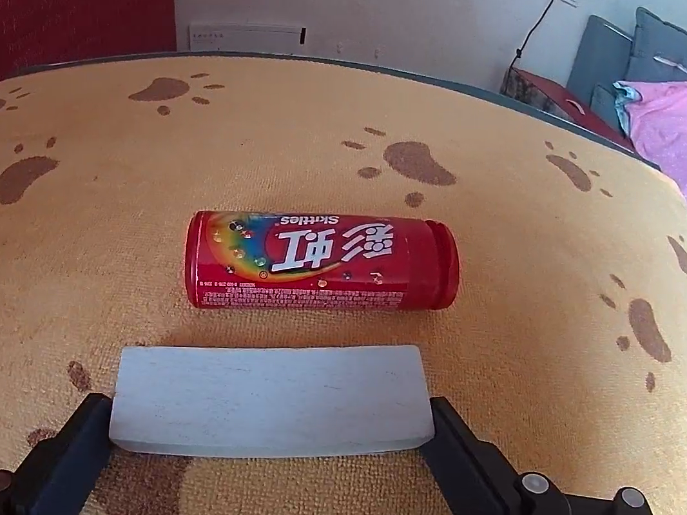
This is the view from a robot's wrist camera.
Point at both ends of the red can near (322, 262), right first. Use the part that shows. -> (459, 269) and (185, 258)
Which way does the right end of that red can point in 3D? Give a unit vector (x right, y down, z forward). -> [0.97, 0.04, 0.23]
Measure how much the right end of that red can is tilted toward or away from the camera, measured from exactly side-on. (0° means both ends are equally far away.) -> 12° away from the camera
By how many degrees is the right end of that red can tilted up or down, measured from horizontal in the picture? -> 2° down
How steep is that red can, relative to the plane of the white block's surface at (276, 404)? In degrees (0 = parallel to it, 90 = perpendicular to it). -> 3°
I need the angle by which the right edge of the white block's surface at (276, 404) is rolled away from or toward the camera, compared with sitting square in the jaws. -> 1° toward the camera
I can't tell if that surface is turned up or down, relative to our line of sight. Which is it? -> up
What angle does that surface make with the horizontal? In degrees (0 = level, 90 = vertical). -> 2°
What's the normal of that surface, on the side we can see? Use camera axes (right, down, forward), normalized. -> [0.15, -0.65, -0.75]
